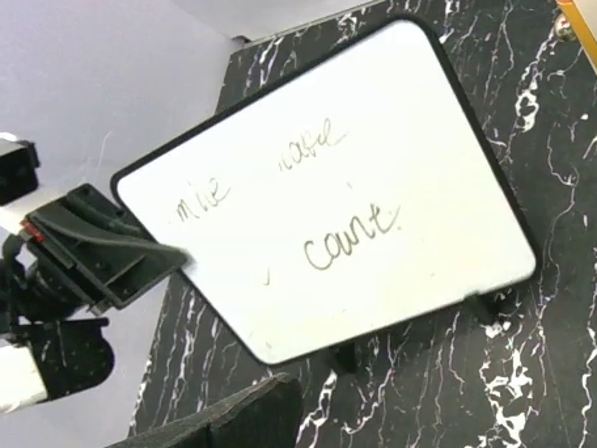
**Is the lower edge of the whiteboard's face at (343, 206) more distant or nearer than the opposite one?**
more distant

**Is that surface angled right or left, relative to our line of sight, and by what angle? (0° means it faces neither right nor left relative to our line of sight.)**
25° left

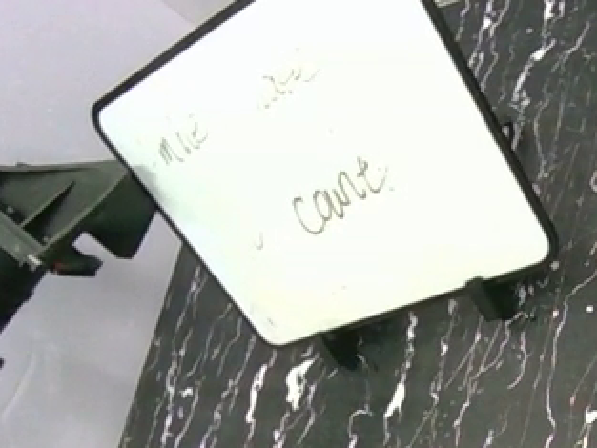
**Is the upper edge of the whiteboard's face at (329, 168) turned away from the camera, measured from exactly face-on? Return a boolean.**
false

